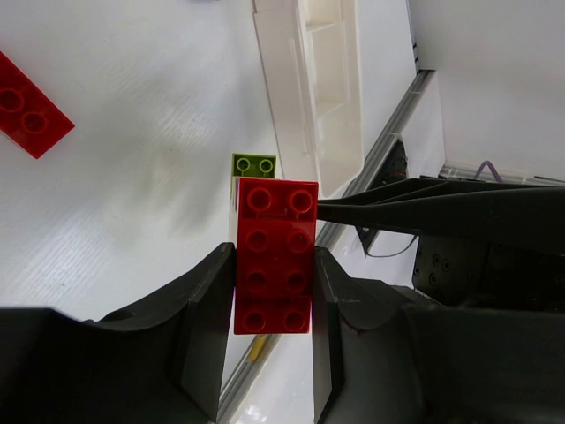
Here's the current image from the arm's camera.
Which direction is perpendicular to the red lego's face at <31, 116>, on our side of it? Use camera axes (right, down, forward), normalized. (0.73, 0.23, -0.64)
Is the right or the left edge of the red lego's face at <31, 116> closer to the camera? Left.
